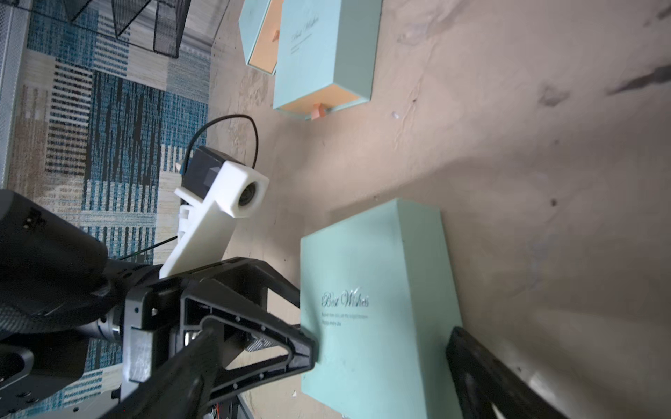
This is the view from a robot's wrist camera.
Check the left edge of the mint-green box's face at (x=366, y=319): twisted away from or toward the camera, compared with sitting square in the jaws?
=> Away.
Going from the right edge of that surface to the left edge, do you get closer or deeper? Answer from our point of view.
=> Deeper.
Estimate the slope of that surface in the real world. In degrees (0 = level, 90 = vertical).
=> 6 degrees.
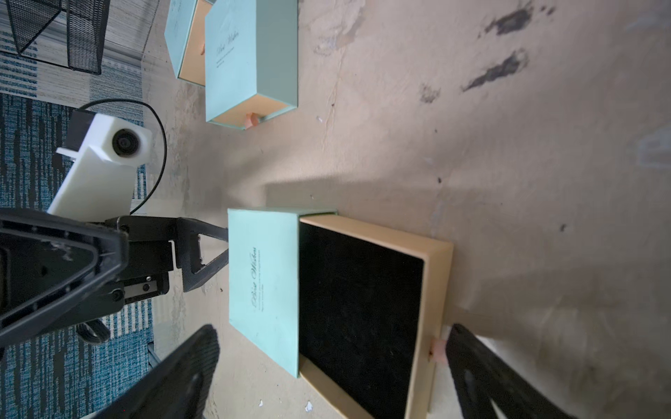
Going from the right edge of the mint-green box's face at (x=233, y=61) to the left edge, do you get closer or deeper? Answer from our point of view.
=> Deeper.
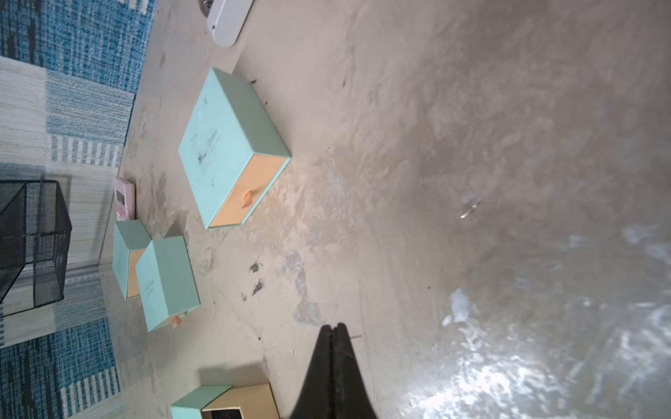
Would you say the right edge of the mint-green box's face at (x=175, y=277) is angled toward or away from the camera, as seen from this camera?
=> Away.
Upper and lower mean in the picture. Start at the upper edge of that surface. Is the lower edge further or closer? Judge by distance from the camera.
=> Closer.
